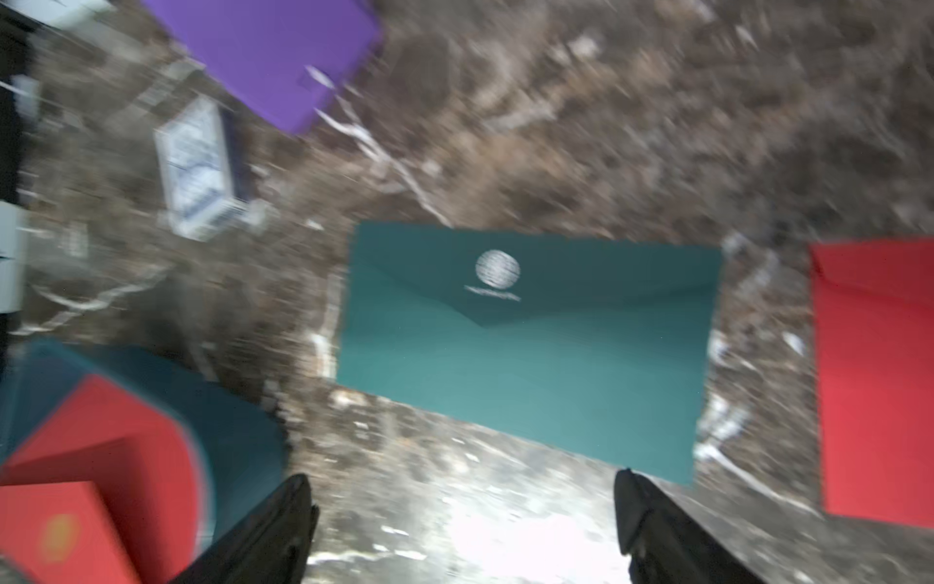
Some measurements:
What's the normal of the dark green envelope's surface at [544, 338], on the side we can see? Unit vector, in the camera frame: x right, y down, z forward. x=-0.32, y=-0.08, z=-0.94
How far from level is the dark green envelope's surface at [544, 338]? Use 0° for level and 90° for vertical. 0 degrees
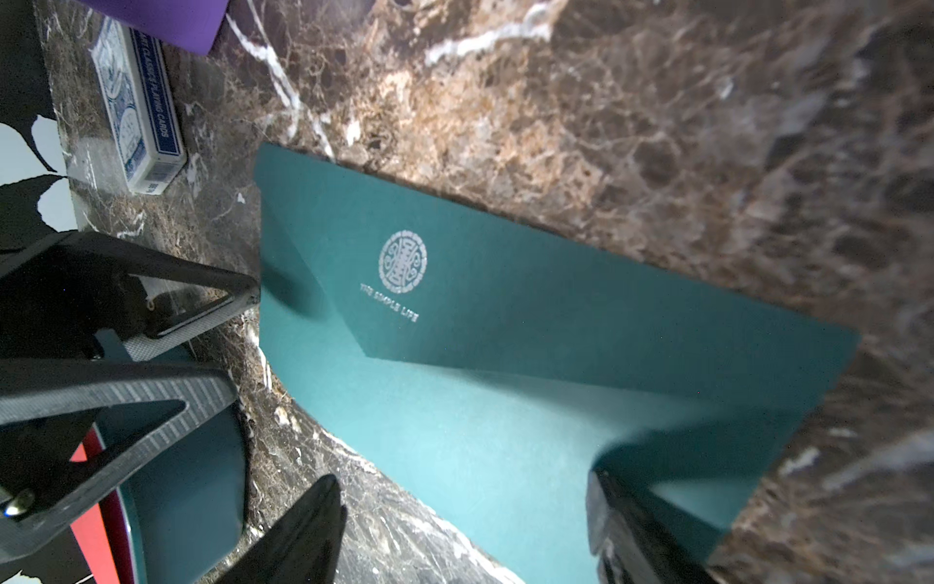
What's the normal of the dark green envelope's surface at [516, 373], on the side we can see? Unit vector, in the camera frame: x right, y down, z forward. x=-0.53, y=0.15, z=-0.84
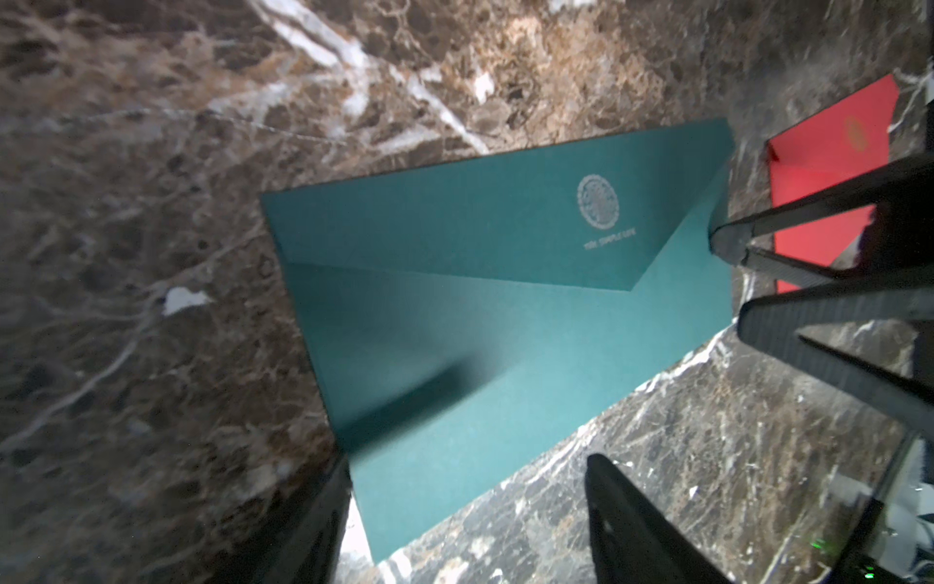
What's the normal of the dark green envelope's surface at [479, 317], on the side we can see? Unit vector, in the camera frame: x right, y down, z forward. x=0.47, y=0.13, z=-0.87
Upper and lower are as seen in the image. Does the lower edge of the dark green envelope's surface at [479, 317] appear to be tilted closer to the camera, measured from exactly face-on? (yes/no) No
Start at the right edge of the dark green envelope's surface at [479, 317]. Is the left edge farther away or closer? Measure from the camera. Closer
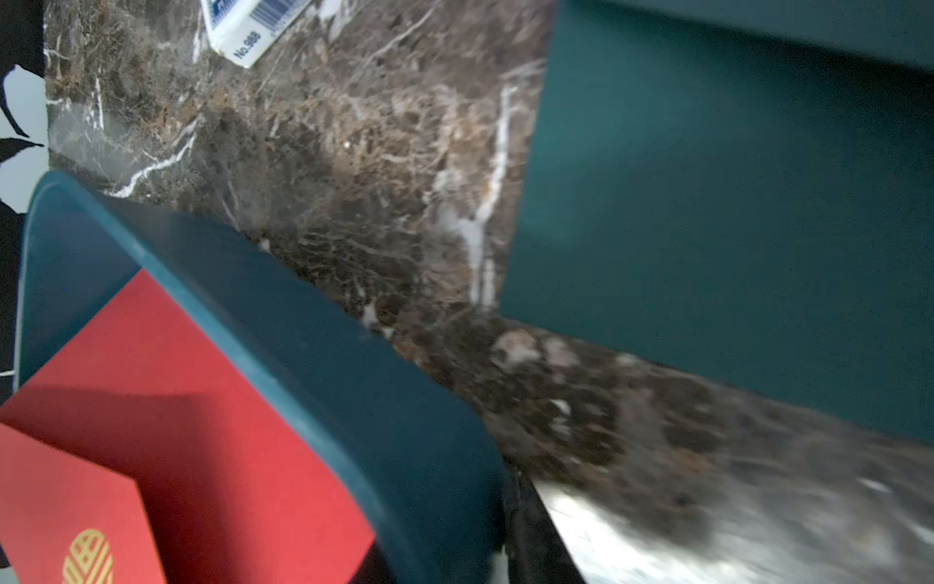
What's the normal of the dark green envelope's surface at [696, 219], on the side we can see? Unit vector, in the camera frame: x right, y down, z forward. x=-0.44, y=0.03, z=-0.90
